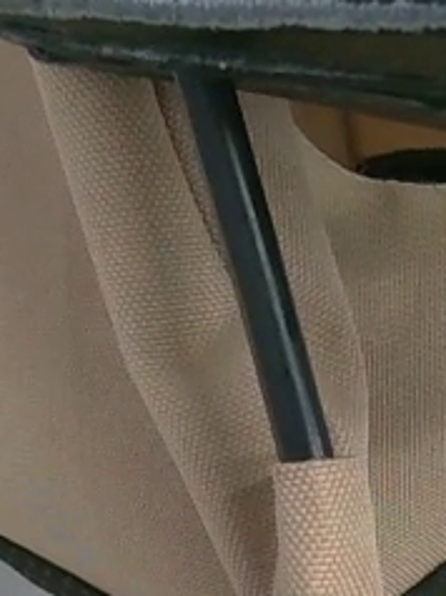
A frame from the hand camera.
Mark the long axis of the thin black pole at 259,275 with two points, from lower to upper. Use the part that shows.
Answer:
308,462 and 204,68
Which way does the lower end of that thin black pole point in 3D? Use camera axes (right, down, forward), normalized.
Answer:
[0.26, 0.96, 0.09]
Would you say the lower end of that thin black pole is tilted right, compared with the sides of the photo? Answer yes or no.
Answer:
yes
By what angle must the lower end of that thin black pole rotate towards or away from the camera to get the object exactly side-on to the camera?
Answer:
turn it towards the camera by 5 deg
